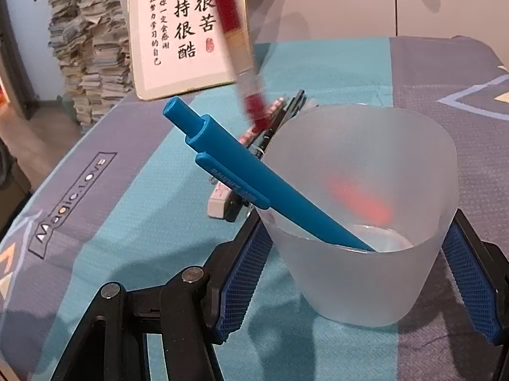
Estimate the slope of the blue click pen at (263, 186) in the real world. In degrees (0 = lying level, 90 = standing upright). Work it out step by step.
Ends: right (369, 259); left (165, 105)
Axis, left to right (right, down, forward): (0.71, 0.51, 0.49)
Up: (-0.27, -0.69, -0.67)
Result: 61 degrees
